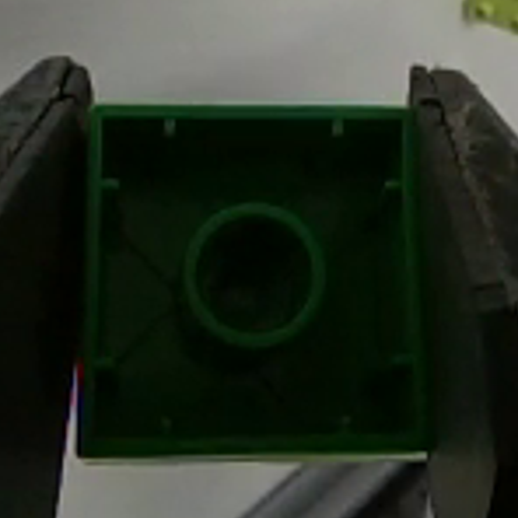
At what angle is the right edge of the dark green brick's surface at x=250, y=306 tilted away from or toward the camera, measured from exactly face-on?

Away by 8 degrees.

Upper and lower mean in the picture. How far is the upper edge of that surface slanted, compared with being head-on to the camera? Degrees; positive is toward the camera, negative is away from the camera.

-6

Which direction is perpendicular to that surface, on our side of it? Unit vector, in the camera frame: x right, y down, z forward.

x=0.14, y=-0.14, z=-0.98

